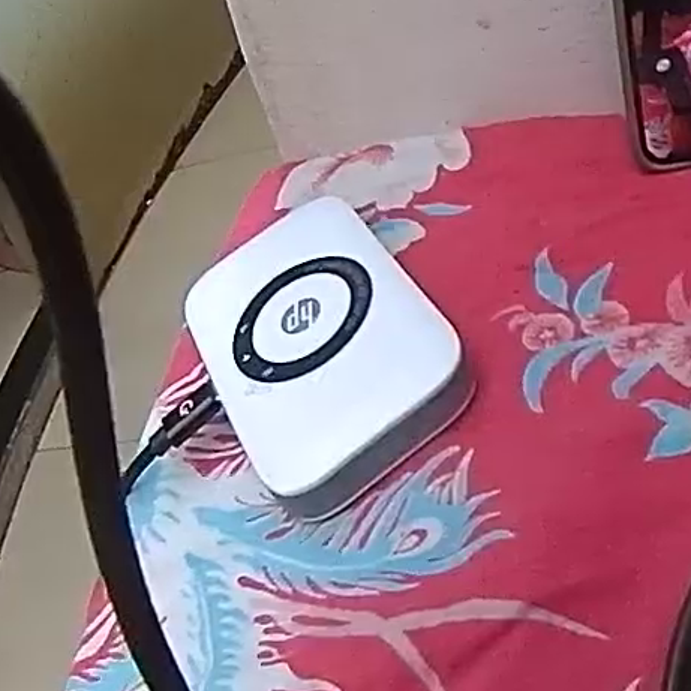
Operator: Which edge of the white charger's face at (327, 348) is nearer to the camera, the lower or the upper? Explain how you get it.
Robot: Normal (right, down, forward): [-0.39, -0.64, -0.66]
Result: Lower
